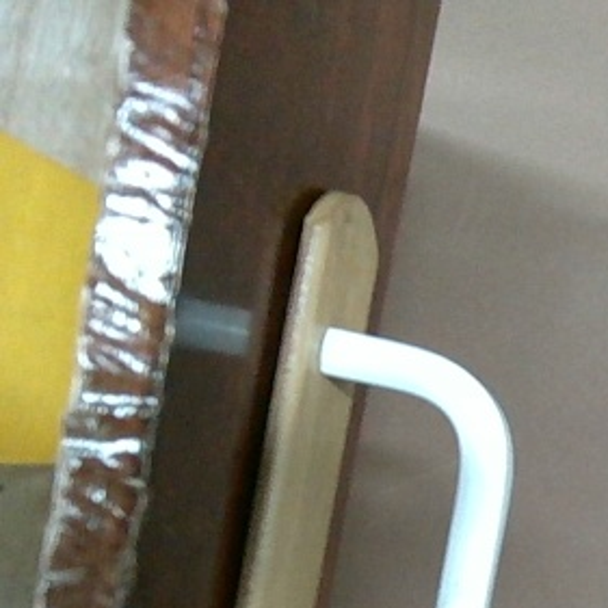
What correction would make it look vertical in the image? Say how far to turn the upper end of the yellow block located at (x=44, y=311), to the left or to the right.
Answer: Turn it 8 degrees to the left
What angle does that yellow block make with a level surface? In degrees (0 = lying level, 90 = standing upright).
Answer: 2 degrees
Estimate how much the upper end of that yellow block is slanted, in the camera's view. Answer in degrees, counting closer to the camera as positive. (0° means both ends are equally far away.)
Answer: -6
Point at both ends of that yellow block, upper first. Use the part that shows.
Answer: (x=67, y=154) and (x=22, y=464)
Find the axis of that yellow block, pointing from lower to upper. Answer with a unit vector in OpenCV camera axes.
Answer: [0.19, -0.97, 0.16]
